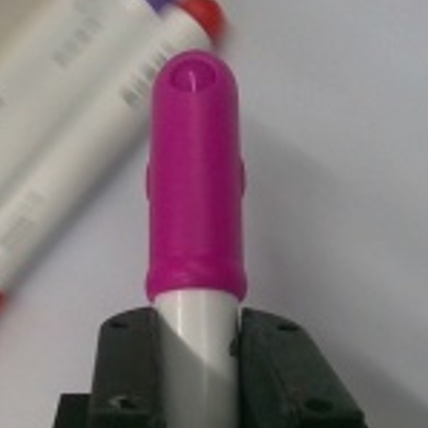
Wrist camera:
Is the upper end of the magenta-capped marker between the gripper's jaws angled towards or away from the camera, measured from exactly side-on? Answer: away
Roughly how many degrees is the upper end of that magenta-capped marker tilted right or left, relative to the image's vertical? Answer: 1 degree right
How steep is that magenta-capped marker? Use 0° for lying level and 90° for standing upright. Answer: 2 degrees
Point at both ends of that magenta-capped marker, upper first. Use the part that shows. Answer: column 201, row 49 and column 195, row 297
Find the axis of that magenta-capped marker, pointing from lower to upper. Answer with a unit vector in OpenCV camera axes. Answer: (0.01, -0.93, 0.37)
